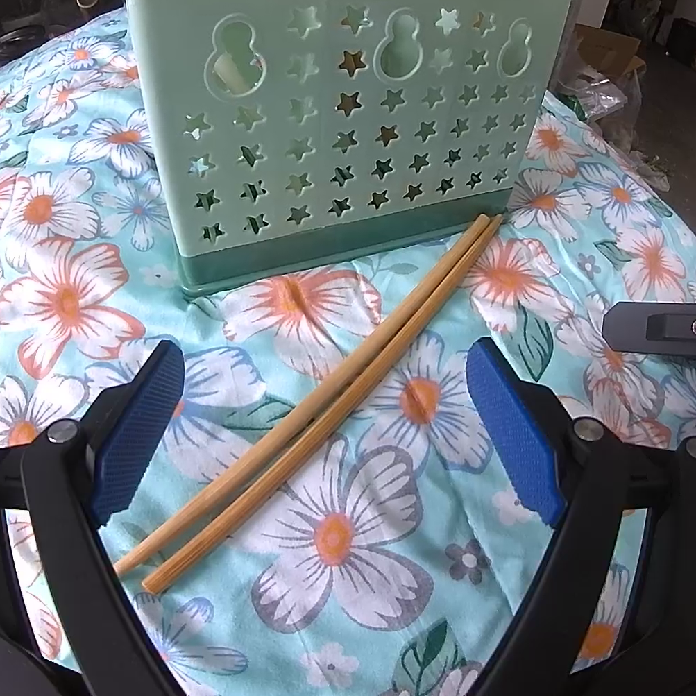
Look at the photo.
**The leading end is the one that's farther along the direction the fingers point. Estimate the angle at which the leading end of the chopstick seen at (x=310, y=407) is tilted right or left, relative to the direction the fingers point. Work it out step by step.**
Ends: right (x=487, y=216); left (x=117, y=572)
Axis, left to right (right, down, forward): (0.64, -0.64, 0.42)
Fingers: (-0.06, -0.51, 0.86)
Result: 46° right

